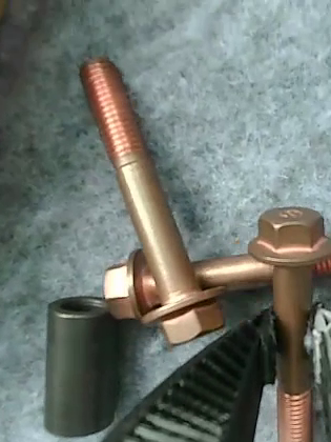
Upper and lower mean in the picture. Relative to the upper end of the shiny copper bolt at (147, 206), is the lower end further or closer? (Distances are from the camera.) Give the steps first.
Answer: Ends: lower (195, 337); upper (93, 59)
Axis, upper to lower (right, down, forward): x=0.31, y=0.90, z=-0.30
Result: closer
